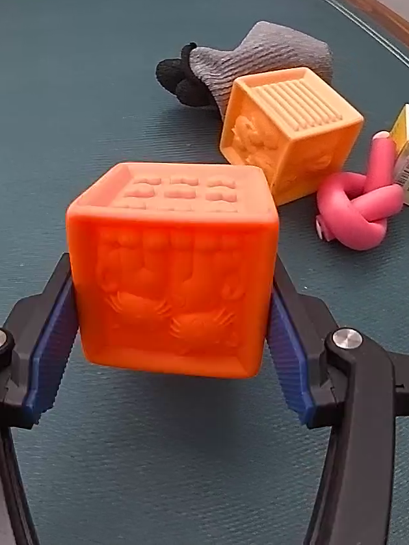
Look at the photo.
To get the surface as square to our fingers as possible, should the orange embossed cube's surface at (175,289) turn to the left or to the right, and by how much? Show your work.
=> Normal (right, down, forward): (-0.04, 0.45, -0.89)
Fingers: (-0.09, -0.53, 0.85)
Result: Turn it 8° right.
